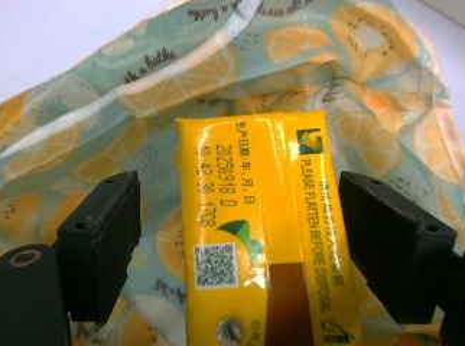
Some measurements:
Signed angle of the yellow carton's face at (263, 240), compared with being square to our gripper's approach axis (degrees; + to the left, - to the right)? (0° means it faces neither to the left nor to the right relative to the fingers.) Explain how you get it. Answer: Normal (right, down, forward): (0.09, -0.22, -0.97)
Fingers: (-0.07, -0.30, 0.95)
Result: -2
